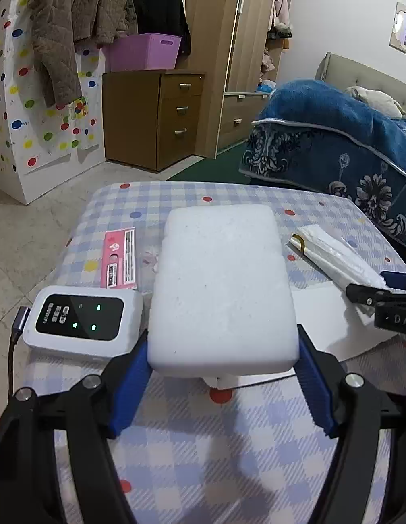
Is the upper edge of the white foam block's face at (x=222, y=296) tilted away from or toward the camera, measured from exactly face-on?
Away.

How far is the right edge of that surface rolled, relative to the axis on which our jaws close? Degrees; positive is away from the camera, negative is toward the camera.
-2

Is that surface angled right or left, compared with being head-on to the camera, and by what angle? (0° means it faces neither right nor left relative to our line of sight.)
2° left.

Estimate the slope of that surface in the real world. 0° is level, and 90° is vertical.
12°.

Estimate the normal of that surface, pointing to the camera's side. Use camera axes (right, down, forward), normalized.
(-0.09, -0.63, -0.77)

